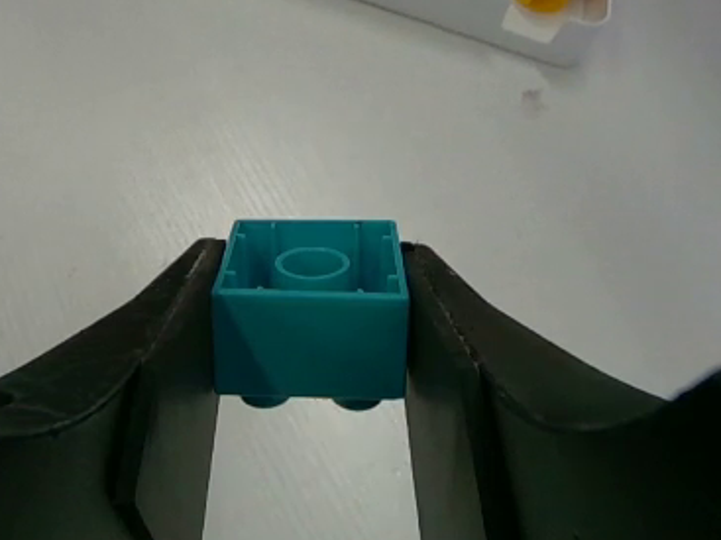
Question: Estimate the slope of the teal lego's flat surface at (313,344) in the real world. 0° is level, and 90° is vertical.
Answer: 52 deg

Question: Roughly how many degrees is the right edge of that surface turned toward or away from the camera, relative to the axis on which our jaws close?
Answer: Toward the camera by 2 deg

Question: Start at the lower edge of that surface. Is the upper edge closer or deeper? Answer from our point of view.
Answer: Closer

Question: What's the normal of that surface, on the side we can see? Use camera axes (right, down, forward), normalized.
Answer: [0.01, 0.42, -0.91]

